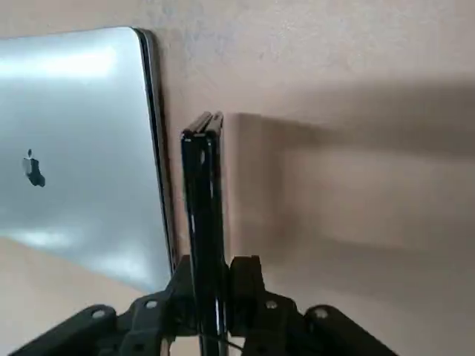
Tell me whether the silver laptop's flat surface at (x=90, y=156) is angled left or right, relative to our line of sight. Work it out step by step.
Normal (right, down, forward): x=-0.42, y=0.33, z=-0.84
Result: Left

